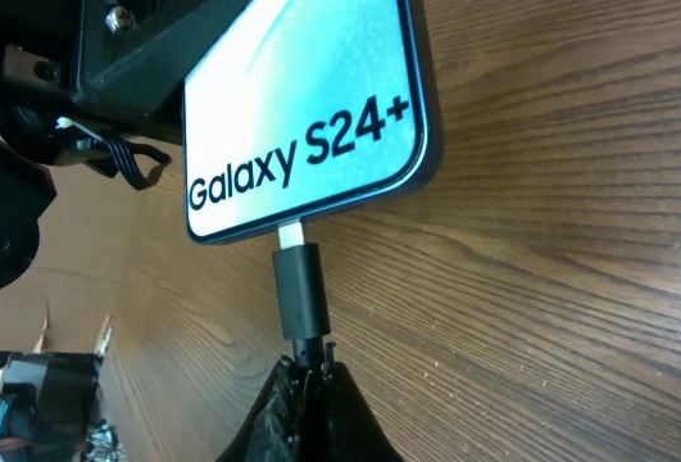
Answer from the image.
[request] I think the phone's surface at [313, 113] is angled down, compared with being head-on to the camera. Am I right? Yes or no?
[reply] no
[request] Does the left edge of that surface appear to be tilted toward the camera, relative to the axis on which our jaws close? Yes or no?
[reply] no
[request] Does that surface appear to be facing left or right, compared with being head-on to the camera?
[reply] left
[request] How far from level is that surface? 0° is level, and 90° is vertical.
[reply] 12°
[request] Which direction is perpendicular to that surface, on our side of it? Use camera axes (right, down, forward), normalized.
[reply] (-0.60, -0.08, -0.79)
